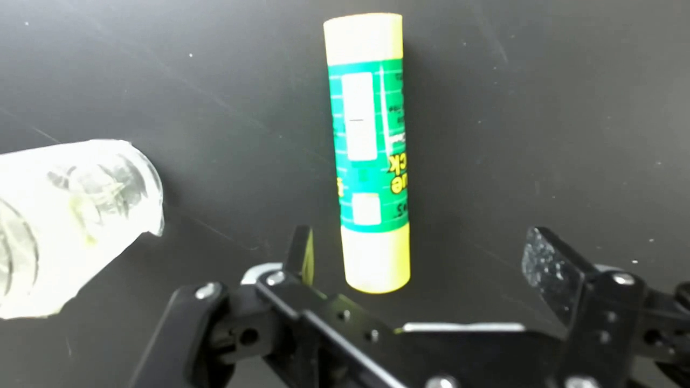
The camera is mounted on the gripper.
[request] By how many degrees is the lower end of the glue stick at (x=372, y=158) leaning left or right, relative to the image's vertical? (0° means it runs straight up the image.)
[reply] 5° right.
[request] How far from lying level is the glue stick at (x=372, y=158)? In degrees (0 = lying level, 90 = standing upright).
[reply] 0°.
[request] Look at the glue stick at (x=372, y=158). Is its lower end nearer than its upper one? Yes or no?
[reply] No.
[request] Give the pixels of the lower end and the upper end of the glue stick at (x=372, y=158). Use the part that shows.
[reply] (x=383, y=292) and (x=360, y=14)
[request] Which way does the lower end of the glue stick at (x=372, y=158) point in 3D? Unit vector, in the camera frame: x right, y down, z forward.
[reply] (0.10, 0.95, 0.29)
